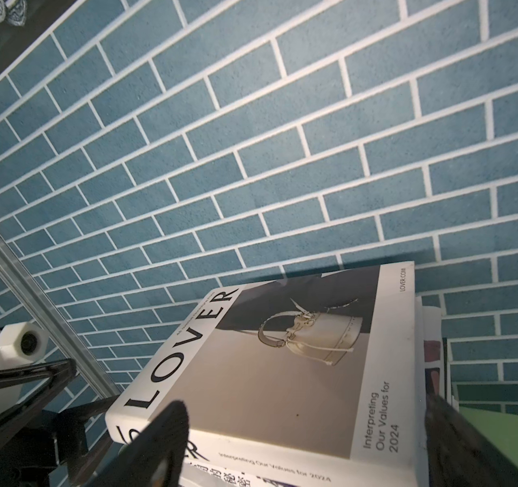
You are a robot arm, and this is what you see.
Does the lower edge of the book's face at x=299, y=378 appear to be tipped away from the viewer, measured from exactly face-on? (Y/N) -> N
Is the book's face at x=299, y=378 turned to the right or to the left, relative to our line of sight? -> left
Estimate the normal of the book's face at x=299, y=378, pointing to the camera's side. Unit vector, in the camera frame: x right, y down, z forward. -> x=-0.36, y=-0.85, z=-0.39
